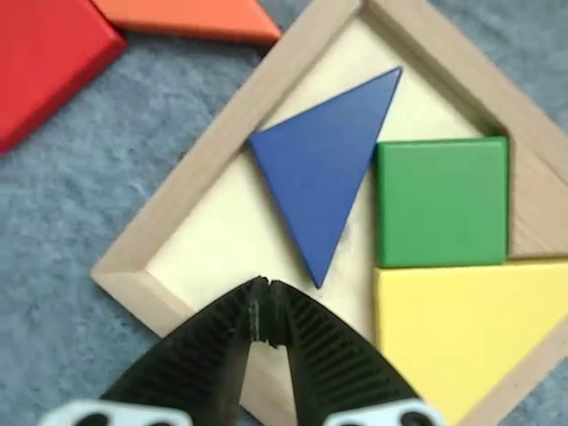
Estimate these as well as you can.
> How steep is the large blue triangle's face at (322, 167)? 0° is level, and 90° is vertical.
2 degrees.
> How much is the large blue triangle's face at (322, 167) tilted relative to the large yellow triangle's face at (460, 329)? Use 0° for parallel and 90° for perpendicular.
1 degree.
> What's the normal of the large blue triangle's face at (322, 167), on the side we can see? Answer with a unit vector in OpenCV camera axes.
[-0.05, 0.08, -1.00]
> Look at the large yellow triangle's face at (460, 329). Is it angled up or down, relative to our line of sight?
Down.
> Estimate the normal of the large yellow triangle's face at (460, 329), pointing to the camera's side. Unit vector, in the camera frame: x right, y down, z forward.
[-0.06, 0.09, -0.99]
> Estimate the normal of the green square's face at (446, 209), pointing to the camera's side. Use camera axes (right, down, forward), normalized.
[-0.04, 0.08, -1.00]
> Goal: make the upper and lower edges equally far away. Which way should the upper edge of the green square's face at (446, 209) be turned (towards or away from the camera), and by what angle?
Turn it 4 degrees away from the camera.
